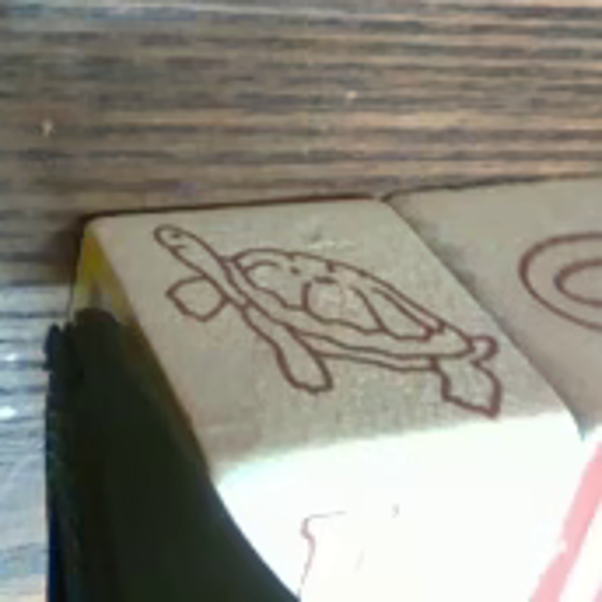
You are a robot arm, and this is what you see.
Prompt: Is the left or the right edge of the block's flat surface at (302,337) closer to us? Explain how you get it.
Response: Normal (right, down, forward): x=0.20, y=-0.75, z=-0.64
Result: the left edge

